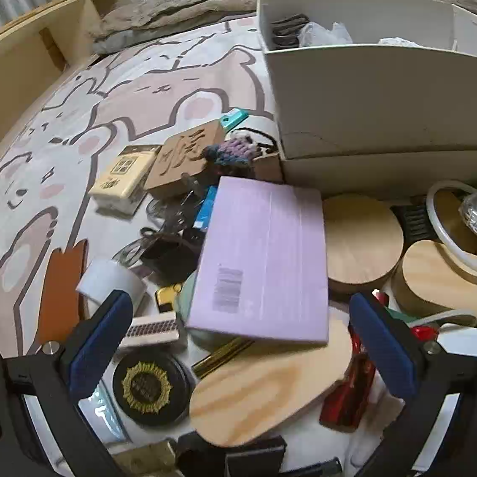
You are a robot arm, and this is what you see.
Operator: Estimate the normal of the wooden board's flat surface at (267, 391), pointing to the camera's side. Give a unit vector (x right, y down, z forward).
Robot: [-0.37, -0.57, -0.73]
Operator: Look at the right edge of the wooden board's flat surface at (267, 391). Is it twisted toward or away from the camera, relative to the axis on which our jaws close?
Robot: toward the camera
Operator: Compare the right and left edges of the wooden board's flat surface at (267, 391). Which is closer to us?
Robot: the right edge
